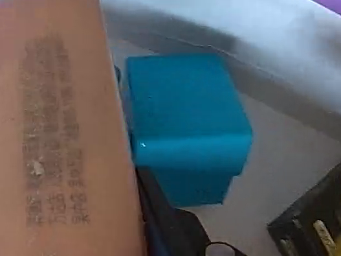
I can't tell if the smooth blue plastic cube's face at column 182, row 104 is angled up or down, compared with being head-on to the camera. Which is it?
up

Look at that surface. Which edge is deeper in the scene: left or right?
right

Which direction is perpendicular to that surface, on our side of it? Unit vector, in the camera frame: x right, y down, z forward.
(0.09, -0.70, -0.71)

